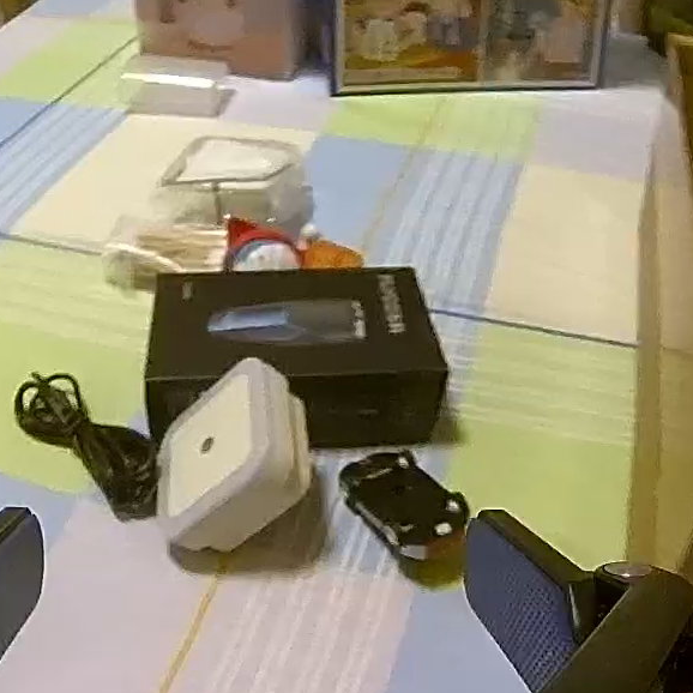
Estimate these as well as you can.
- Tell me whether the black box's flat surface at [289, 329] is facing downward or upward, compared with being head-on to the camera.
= Up
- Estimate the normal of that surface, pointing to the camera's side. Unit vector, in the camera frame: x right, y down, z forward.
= [0.03, -0.75, -0.66]
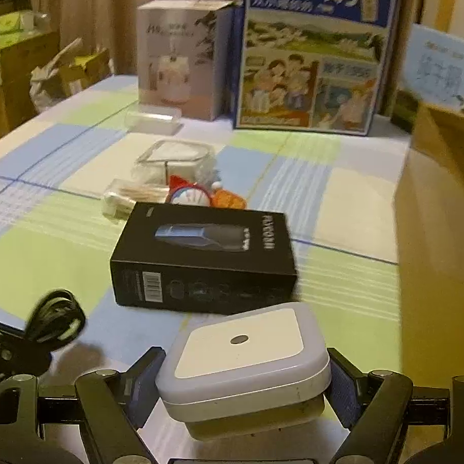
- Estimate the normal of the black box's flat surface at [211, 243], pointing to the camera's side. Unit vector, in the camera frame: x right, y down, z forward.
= [0.07, -0.79, -0.60]
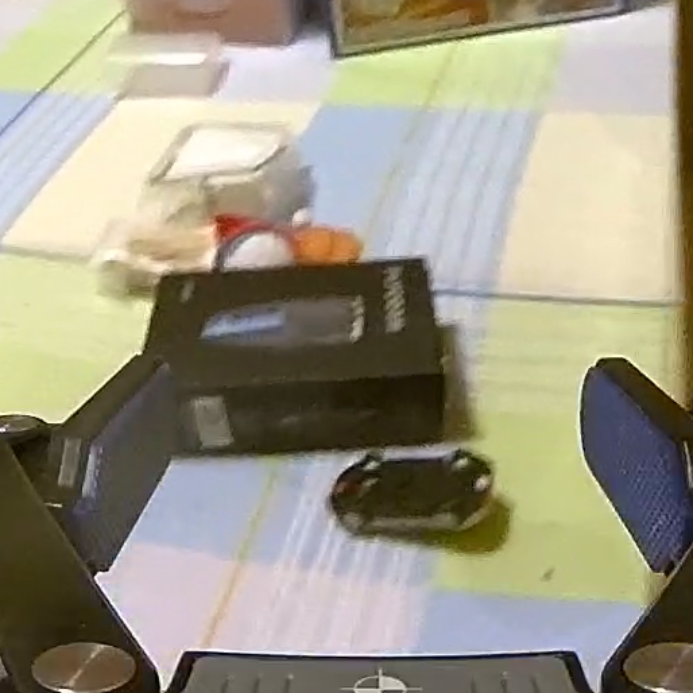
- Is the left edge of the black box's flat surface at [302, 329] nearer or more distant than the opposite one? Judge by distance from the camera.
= More distant
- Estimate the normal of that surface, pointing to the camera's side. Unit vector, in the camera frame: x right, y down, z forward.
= [-0.10, -0.71, -0.69]
